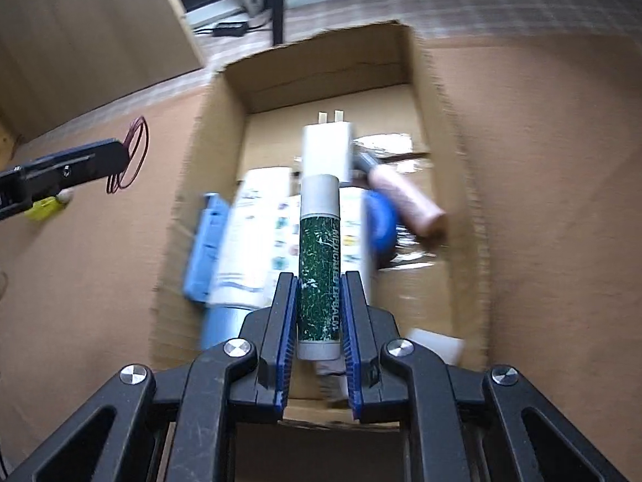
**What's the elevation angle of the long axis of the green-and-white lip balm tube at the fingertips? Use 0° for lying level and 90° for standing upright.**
7°.

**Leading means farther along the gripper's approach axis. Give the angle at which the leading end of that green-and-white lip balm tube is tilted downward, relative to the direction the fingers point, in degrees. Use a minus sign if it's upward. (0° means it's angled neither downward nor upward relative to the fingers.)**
-52

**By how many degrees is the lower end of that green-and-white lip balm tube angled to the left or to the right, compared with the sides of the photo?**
1° left.

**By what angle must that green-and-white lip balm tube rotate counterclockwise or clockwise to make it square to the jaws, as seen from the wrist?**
Turn it 1° CCW.

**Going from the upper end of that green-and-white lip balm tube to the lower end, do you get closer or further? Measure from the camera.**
Closer.

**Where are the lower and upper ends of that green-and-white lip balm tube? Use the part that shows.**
(317, 360) and (320, 174)

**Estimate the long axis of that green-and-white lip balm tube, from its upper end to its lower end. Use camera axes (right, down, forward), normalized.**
[-0.02, 0.96, -0.27]

